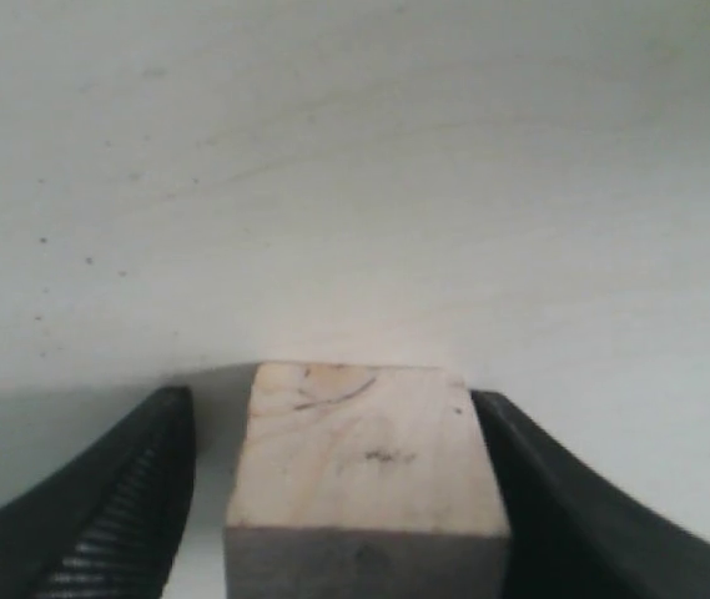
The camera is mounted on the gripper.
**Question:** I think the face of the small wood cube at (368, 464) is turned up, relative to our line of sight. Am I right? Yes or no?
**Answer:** yes

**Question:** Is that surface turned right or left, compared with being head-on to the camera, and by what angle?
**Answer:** right by 2 deg

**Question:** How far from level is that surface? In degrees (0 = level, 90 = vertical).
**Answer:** 89 deg

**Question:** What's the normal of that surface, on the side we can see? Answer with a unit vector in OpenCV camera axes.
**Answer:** (0.01, -0.90, -0.43)

